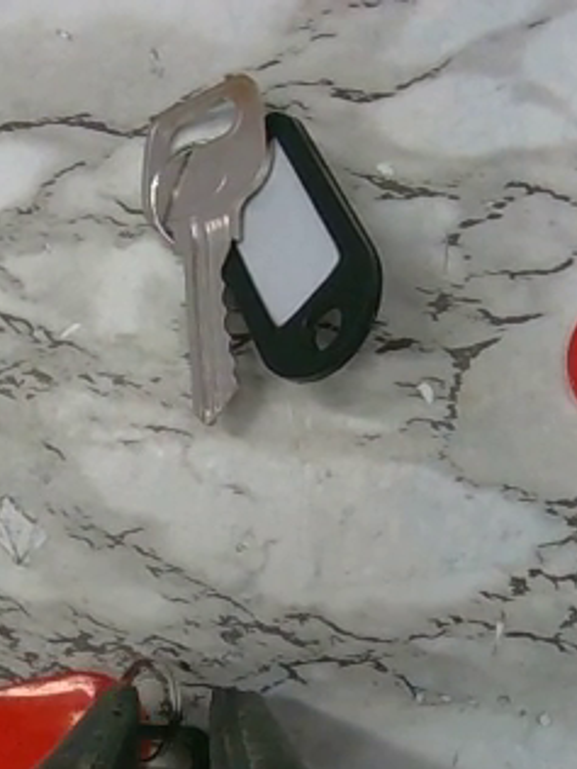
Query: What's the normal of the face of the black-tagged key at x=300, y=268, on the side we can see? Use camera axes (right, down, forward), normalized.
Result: (-0.70, -0.30, -0.65)
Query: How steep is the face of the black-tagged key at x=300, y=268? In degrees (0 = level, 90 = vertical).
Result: 32°
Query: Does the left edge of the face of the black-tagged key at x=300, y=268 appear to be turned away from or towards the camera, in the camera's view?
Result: away from the camera
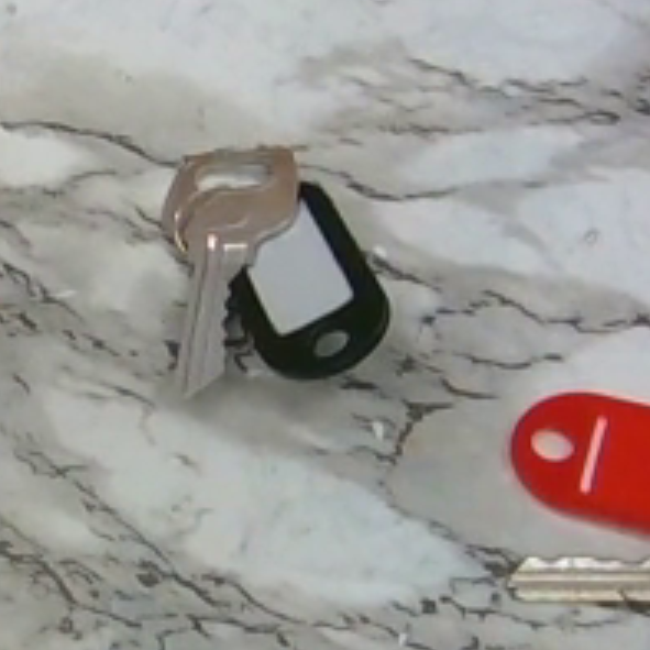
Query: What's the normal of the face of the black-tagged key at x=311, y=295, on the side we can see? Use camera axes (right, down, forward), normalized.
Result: (-0.37, -0.59, -0.72)
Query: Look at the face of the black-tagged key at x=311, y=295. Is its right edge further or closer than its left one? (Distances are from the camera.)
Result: closer
